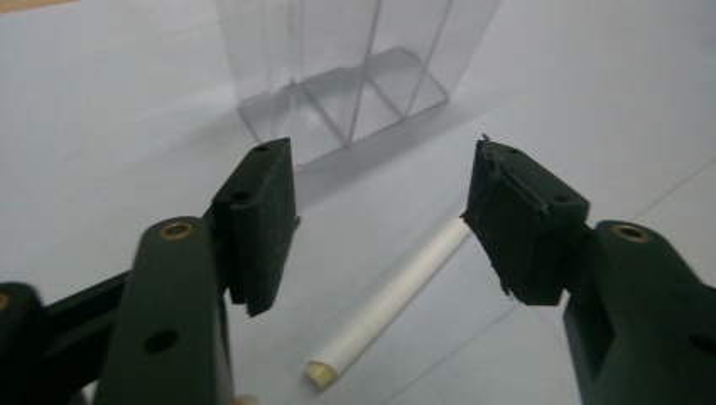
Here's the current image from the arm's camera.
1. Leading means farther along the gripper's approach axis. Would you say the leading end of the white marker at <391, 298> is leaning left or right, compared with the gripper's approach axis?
Right
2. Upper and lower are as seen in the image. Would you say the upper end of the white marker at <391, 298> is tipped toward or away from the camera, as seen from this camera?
Away
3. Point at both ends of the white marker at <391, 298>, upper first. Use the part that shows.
<463, 221> and <314, 380>
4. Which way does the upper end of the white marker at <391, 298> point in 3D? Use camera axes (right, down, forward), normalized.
[0.69, -0.58, 0.44]
